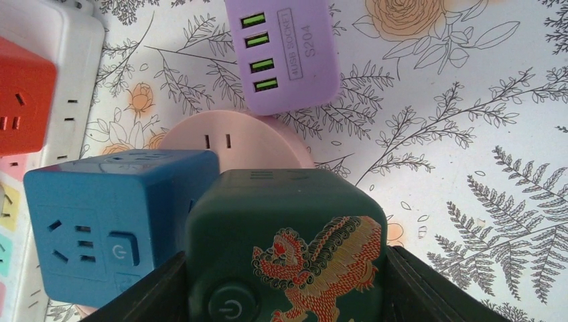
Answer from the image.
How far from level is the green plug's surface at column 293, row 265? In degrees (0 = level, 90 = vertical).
19 degrees.
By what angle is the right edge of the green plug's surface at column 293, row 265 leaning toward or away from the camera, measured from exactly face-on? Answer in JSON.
{"direction": "away", "degrees": 6}
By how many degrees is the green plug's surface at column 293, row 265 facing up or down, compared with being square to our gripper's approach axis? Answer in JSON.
{"direction": "up", "degrees": 21}
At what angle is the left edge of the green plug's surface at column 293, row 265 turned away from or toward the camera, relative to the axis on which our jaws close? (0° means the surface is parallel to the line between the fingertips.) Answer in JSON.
{"direction": "toward", "degrees": 6}
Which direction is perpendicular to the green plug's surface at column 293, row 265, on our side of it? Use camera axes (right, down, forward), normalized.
x=0.07, y=0.06, z=-1.00
